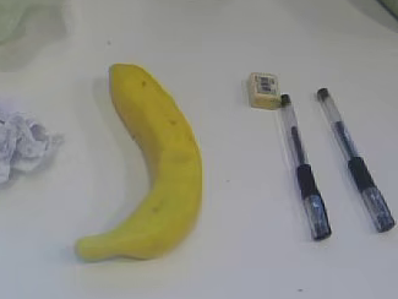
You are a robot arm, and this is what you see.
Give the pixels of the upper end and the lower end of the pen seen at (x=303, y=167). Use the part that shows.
(x=283, y=95) and (x=323, y=239)

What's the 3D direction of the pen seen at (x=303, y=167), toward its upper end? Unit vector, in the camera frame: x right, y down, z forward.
(-0.10, -0.68, 0.72)

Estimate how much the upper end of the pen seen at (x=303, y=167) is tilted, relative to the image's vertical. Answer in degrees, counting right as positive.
-16

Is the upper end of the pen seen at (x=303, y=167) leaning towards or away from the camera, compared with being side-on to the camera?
away from the camera

